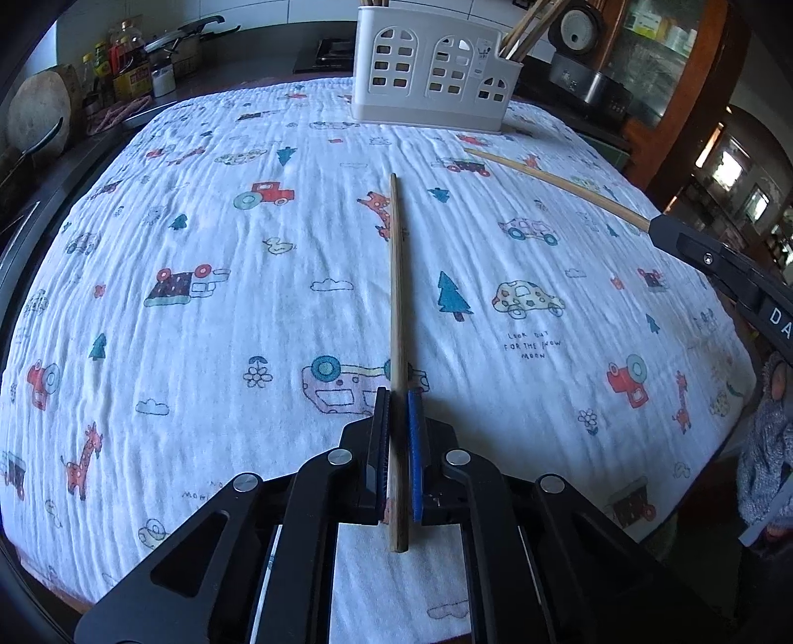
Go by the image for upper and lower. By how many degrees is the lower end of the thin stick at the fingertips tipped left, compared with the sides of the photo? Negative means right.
-1
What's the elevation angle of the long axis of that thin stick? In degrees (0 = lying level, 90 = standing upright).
1 degree
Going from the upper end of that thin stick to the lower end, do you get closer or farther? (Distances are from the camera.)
Closer
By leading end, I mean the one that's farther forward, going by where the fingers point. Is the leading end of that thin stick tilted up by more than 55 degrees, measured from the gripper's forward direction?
No
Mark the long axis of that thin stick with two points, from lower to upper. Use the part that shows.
column 400, row 552 and column 395, row 173
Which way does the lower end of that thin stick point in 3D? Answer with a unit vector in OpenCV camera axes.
[0.01, 0.83, -0.56]
